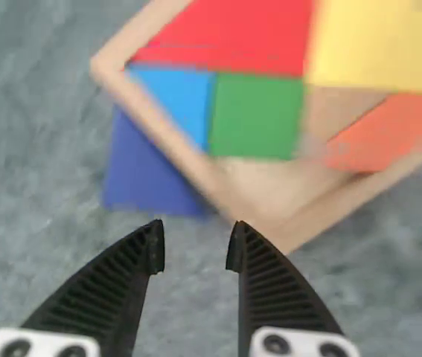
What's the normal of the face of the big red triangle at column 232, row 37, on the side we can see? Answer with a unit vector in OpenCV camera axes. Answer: (0.11, 0.31, -0.94)
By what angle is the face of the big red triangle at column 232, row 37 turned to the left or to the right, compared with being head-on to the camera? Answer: 10 degrees right
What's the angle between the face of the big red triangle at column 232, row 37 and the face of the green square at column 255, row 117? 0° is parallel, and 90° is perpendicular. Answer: 1 degree
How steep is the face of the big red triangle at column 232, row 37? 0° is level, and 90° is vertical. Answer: 1 degree
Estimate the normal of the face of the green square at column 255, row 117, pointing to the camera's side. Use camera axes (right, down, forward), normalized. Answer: (0.12, 0.32, -0.94)
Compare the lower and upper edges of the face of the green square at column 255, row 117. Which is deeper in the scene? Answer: lower
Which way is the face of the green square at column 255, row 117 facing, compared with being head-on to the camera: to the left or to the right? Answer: right
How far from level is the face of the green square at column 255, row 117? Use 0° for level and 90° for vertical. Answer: 1 degree
